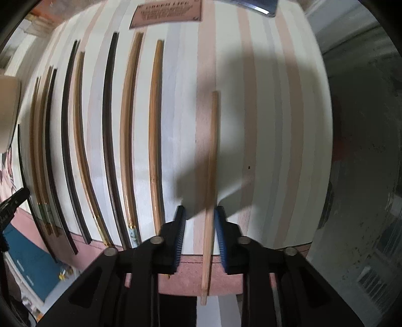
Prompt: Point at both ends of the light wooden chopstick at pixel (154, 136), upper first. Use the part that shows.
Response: (161, 39) and (160, 234)

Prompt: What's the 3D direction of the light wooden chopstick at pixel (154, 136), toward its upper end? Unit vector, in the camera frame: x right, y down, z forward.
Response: (0.00, -0.99, -0.11)

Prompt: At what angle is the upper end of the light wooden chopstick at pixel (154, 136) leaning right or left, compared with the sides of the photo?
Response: 0 degrees

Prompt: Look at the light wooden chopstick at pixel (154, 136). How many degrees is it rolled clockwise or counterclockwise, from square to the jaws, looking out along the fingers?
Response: 0 degrees

